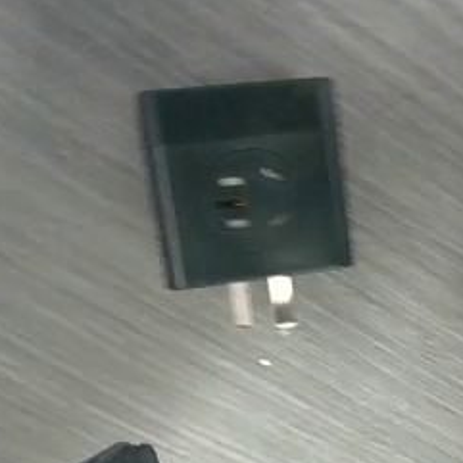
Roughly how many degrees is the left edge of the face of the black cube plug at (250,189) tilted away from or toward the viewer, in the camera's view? Toward by 5°.
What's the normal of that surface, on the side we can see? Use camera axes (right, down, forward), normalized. x=0.07, y=0.01, z=-1.00
